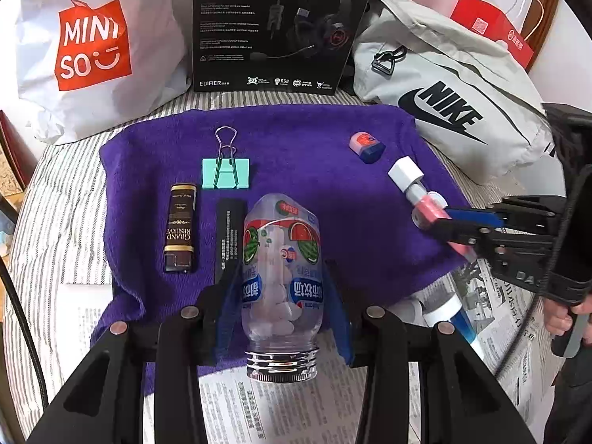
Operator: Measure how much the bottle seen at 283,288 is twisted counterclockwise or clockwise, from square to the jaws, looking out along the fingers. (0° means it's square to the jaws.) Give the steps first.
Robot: Ends: upper 283,193; lower 283,382
Axis, lower to upper (right, down, forward): (-0.02, -0.94, 0.33)
Fingers: (-0.07, -0.34, 0.94)
Result: 0°.
